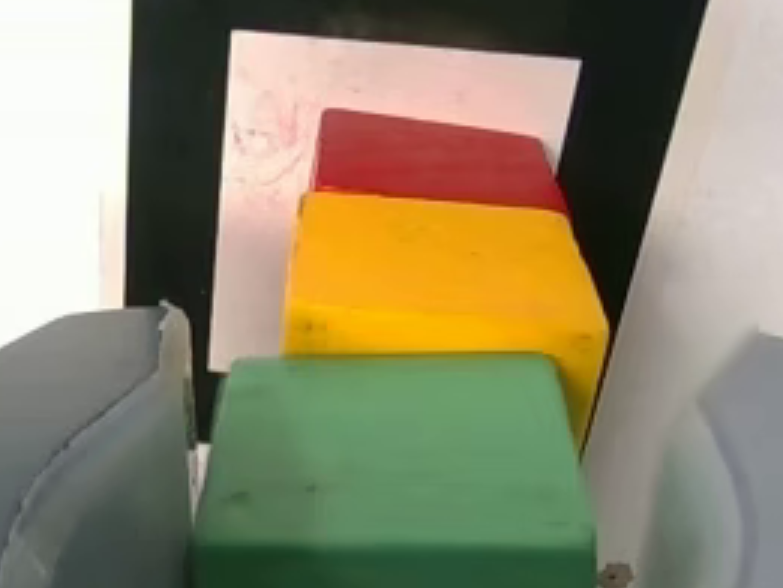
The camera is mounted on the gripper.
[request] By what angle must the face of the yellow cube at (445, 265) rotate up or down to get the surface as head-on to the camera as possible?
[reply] turn it 68 degrees down
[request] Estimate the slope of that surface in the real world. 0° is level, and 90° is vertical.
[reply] 89 degrees
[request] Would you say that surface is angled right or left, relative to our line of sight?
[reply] right
